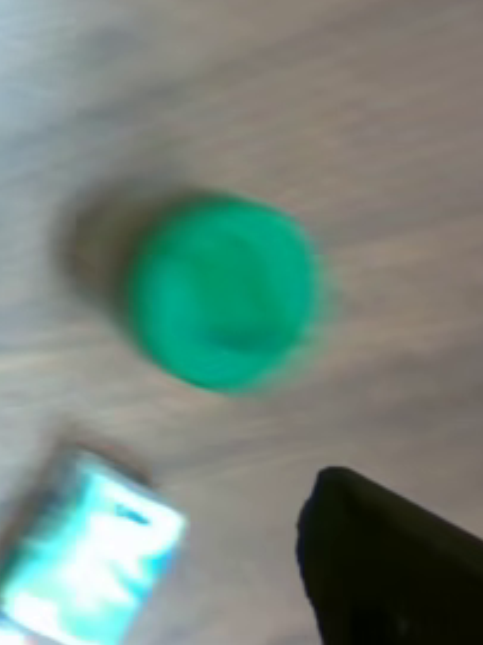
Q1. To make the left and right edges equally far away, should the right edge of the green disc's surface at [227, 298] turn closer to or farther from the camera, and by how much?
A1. turn it closer to the camera by 29 deg

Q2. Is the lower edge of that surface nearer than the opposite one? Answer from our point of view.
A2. no

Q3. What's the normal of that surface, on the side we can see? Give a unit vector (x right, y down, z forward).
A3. (0.49, 0.28, -0.83)

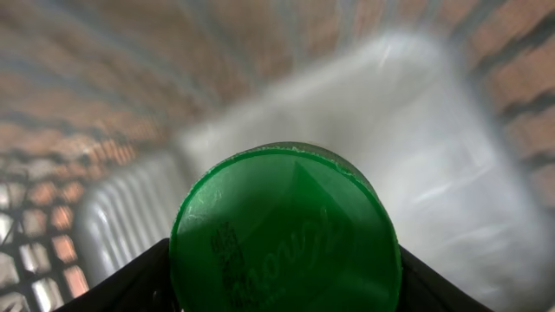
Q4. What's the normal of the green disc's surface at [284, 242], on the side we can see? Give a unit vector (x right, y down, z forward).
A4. (-0.13, -0.04, -0.99)

